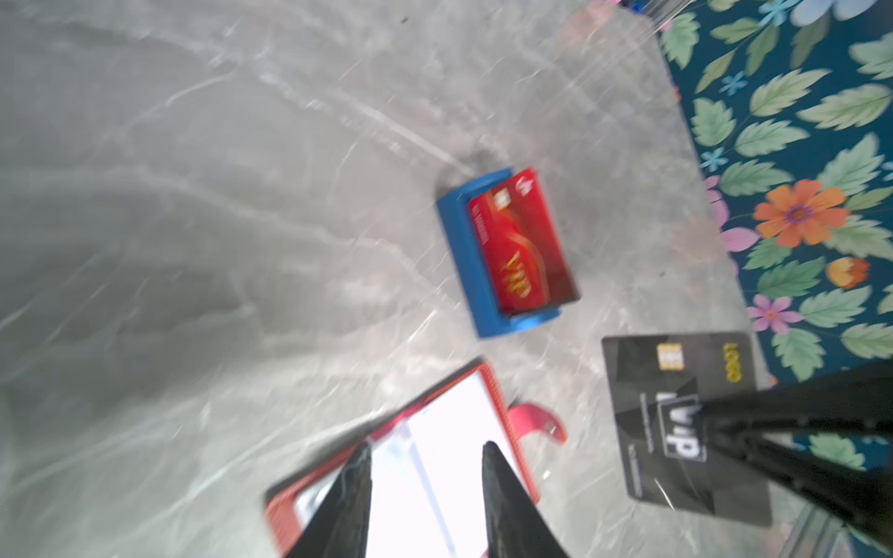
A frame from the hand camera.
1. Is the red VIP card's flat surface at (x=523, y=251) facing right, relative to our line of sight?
nope
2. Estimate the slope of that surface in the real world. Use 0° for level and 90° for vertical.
64°
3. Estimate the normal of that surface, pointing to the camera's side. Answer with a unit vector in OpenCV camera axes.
(-0.51, 0.13, -0.85)
